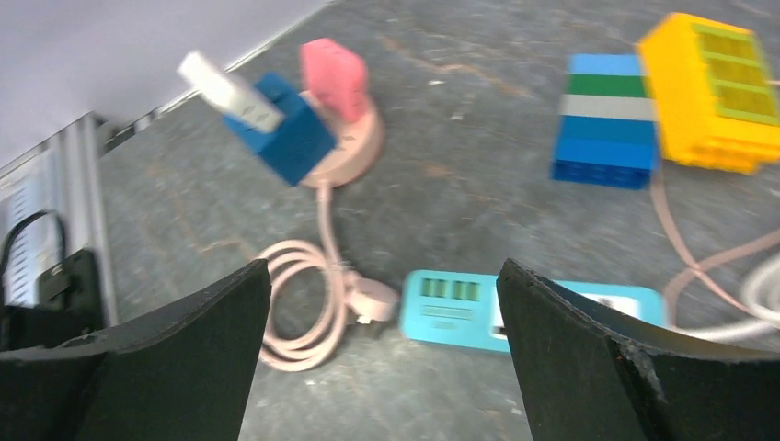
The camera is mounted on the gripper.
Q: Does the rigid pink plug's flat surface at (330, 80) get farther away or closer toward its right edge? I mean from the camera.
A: Closer
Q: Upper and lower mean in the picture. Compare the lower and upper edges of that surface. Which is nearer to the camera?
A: Upper
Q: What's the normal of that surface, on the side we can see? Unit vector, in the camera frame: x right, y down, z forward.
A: [-0.72, 0.49, -0.50]
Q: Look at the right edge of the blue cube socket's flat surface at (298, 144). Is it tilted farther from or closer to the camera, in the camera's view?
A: Farther
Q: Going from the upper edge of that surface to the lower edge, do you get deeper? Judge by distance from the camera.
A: Yes
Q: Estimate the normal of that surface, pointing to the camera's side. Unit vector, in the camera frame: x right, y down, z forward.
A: [0.66, 0.60, -0.45]
